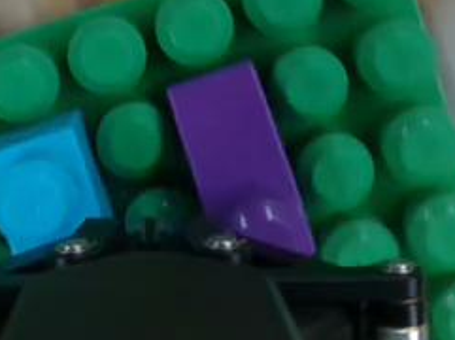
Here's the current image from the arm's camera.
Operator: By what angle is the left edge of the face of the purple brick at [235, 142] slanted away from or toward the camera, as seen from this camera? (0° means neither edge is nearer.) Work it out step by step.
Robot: Normal (right, down, forward): (-0.08, -0.13, -0.99)
Result: Away by 4 degrees.
